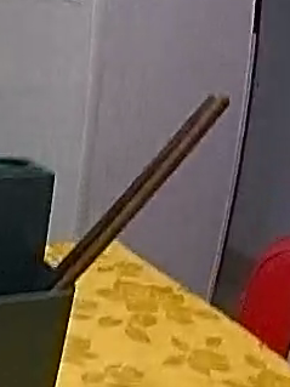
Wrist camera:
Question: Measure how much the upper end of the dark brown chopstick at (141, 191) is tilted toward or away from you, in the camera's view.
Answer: 0°

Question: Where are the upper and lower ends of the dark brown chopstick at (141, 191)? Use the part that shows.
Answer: (224, 94) and (53, 286)

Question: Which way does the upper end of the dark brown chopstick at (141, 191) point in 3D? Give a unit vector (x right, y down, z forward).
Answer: (0.68, -0.73, 0.00)

